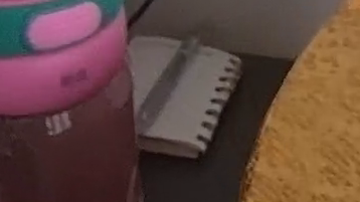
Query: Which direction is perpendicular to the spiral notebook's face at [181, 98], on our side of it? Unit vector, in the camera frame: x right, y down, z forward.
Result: x=0.10, y=-0.80, z=-0.59
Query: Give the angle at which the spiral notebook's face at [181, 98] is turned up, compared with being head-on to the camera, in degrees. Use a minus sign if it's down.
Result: 54
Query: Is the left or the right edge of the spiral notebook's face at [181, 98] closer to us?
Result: the left edge
